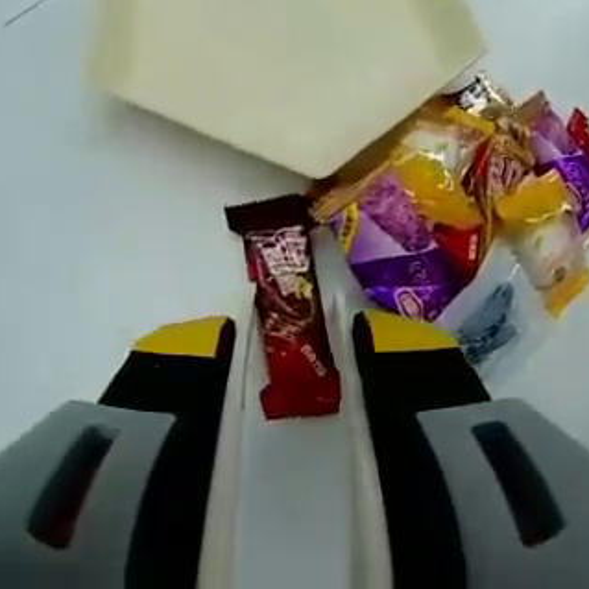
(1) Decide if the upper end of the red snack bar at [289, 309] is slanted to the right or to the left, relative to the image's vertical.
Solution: To the left.
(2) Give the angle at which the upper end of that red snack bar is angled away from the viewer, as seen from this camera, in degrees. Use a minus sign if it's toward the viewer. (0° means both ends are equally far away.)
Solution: -3
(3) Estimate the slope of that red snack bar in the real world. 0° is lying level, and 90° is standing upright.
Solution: 2 deg.
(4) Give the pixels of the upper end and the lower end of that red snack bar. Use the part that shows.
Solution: [269, 198] and [311, 417]
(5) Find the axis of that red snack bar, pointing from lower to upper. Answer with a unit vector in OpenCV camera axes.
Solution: (-0.19, -0.98, -0.01)
